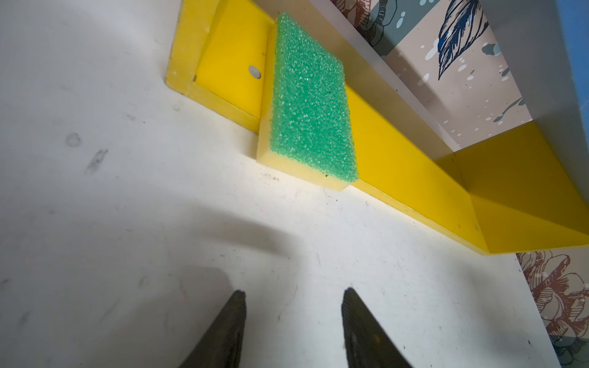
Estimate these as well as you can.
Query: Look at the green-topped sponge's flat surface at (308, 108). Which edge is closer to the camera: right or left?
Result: Left.
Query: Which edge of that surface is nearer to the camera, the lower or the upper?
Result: Lower.
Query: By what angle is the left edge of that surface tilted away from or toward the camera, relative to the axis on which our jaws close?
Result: Toward by 36°.
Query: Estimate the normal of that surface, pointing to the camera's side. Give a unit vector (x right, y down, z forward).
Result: x=0.59, y=-0.33, z=-0.73
